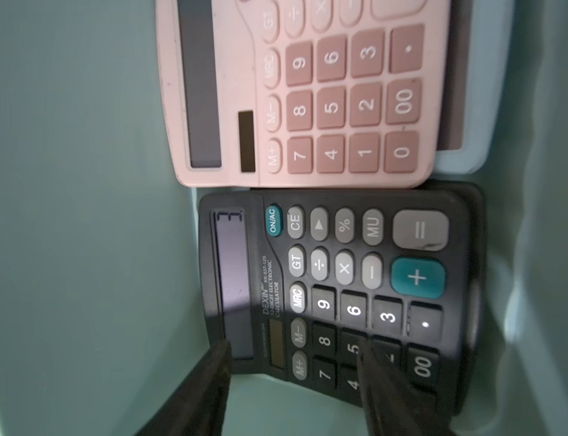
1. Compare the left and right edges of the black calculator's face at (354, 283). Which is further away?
Left
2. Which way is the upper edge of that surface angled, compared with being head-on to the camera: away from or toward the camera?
Toward
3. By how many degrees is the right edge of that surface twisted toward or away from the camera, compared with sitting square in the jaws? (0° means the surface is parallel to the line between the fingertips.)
Toward by 22°
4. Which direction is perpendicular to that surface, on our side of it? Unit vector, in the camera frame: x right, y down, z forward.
[-0.43, 0.19, -0.88]
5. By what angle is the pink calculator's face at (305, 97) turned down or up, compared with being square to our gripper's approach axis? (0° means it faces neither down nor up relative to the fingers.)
Up by 14°
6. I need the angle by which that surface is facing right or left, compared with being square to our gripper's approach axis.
Left by 20°
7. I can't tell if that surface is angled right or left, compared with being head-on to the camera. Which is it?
Left
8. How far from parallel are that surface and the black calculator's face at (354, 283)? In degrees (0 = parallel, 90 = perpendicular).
3°
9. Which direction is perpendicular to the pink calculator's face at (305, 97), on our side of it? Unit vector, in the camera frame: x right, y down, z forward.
[-0.38, 0.21, -0.90]
